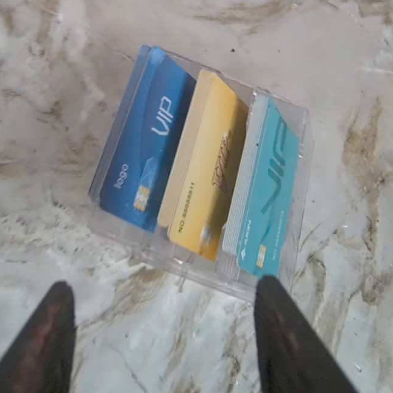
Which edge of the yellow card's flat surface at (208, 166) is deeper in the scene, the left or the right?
the right edge

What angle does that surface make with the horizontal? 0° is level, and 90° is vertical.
37 degrees

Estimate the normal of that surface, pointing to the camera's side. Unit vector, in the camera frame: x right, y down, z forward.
(0.64, 0.03, -0.77)

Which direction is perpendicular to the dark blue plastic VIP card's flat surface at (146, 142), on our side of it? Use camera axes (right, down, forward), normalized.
(0.73, 0.08, -0.68)

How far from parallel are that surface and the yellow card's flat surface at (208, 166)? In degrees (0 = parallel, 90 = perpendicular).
8 degrees

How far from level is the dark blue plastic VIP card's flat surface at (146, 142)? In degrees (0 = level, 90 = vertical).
45 degrees

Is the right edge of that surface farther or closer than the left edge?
farther

